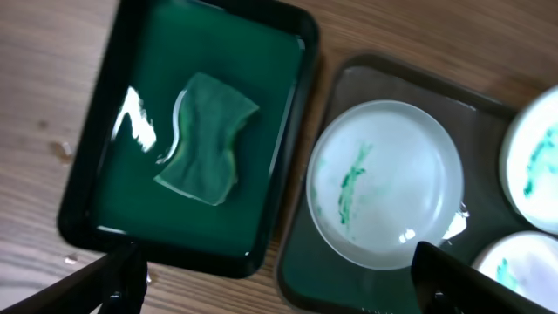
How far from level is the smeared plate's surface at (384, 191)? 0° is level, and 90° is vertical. 2 deg
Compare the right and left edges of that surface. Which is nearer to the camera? The left edge
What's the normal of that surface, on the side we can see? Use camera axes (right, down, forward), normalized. [0.14, 0.02, -0.99]
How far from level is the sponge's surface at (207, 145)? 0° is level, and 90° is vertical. 2 deg
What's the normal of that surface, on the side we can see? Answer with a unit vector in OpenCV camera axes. [0.15, 0.02, -0.99]
